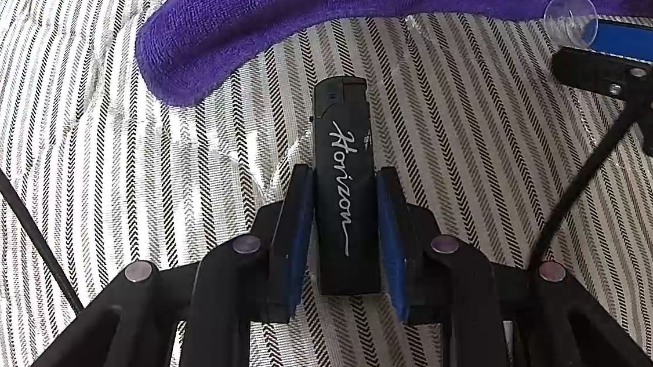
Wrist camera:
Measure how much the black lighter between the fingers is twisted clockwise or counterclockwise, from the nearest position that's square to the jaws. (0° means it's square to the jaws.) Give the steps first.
Ends: upper <339, 77>; lower <350, 295>
Axis, lower to upper (right, down, forward): (-0.04, -0.99, 0.14)
Fingers: (0.03, -0.52, 0.86)
Result: CCW by 4 deg

